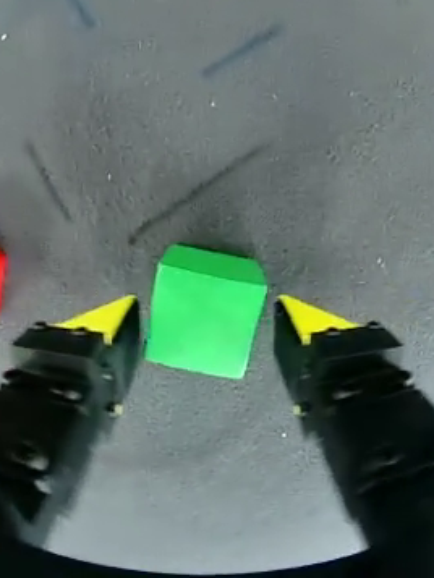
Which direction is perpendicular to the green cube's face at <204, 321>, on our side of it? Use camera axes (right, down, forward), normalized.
(-0.05, 0.34, -0.94)
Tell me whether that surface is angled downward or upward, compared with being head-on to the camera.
down
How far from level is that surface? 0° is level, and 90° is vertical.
3°
